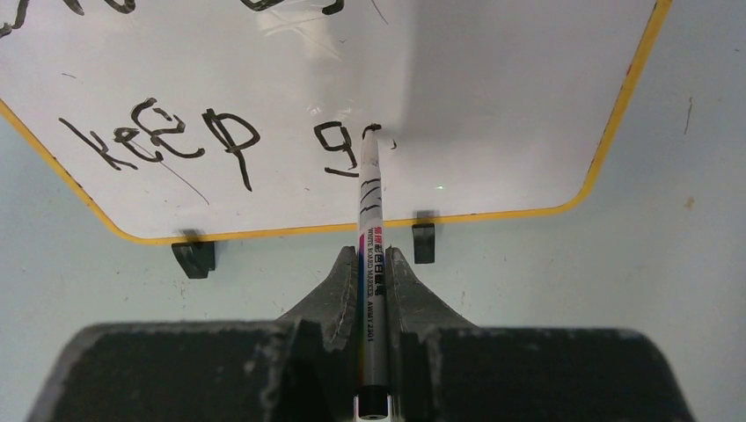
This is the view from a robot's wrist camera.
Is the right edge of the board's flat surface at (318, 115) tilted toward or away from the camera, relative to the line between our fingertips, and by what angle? Away from the camera by 1°
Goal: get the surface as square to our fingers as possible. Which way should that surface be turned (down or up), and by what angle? Turn it down by 4°
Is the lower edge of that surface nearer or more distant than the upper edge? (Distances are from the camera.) More distant
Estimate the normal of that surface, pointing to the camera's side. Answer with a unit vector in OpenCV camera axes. (0.01, 0.73, -0.68)
